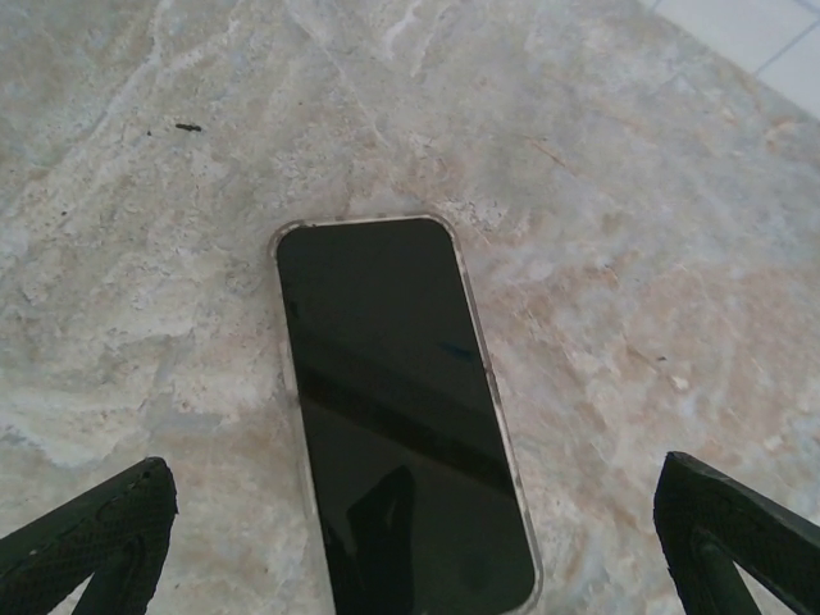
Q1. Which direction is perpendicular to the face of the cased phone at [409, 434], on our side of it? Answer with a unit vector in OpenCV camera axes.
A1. x=0.26, y=-0.29, z=-0.92

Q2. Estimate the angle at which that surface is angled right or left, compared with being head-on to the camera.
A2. 15° right

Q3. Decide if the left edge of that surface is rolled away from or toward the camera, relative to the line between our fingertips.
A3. Toward

